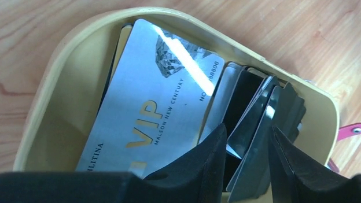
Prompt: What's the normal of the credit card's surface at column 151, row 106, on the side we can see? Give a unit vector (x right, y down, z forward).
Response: (0.38, 0.29, -0.88)

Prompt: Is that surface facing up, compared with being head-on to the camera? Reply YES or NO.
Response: NO

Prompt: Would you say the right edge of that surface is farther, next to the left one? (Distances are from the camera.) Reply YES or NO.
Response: YES

